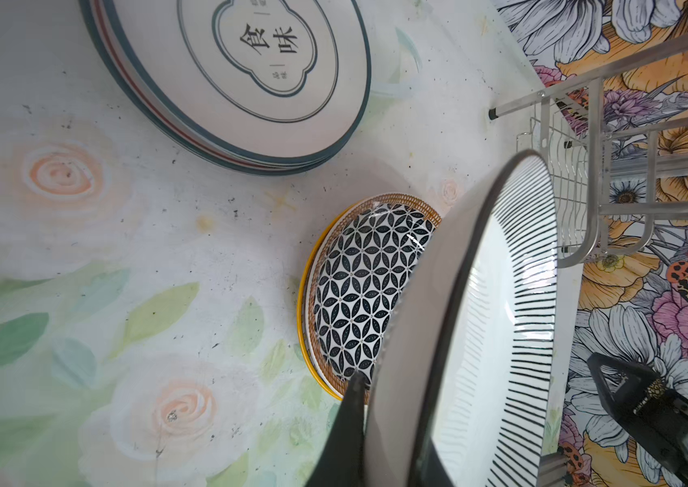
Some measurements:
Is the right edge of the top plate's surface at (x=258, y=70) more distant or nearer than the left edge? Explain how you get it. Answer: Normal (right, down, forward): [0.48, 0.03, -0.88]
Result: More distant
